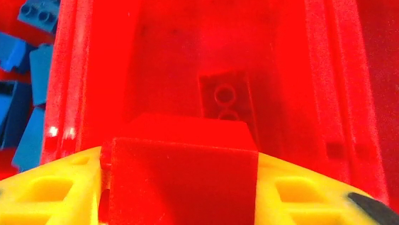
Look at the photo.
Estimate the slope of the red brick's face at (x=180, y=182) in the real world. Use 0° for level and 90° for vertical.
22 deg
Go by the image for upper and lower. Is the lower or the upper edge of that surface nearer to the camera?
upper
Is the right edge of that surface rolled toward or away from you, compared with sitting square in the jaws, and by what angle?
toward by 5 deg
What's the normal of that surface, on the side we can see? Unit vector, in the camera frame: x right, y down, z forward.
(0.00, 0.30, -0.95)
